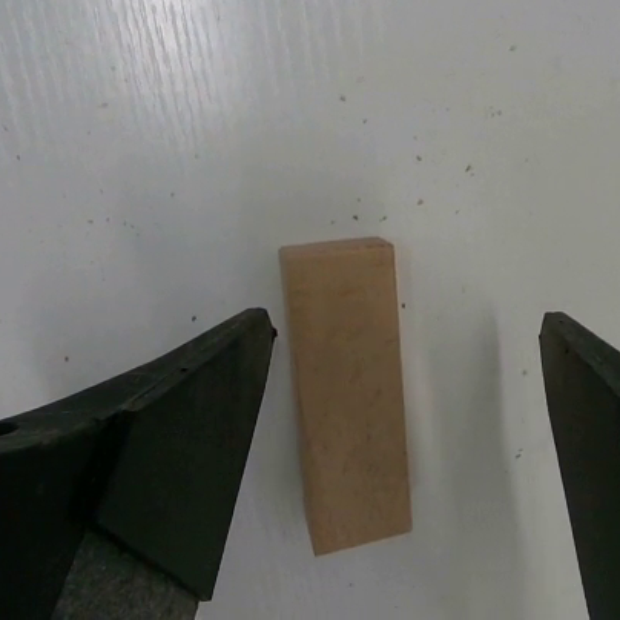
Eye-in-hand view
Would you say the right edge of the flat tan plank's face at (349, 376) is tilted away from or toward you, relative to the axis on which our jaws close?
Away from me.
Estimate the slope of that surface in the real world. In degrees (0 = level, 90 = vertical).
1°.
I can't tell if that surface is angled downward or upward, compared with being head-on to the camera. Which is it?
Downward.
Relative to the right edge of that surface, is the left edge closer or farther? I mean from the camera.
Closer.
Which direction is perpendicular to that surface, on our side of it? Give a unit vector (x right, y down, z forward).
(0.15, 0.25, -0.96)
